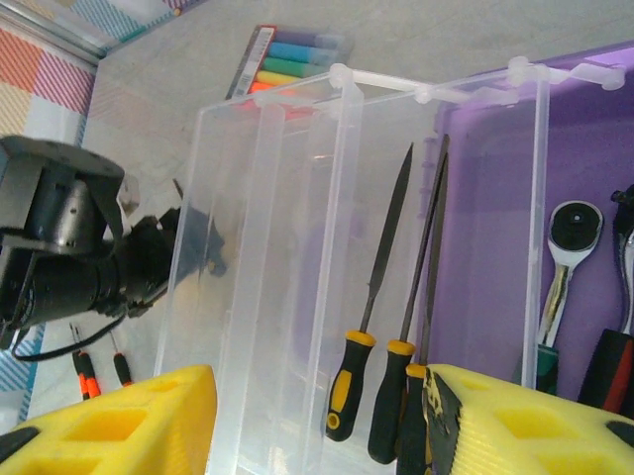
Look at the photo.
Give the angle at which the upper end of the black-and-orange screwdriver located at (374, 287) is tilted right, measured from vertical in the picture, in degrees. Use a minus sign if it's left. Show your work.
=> Ends: upper (411, 143); lower (333, 440)
Result: 15
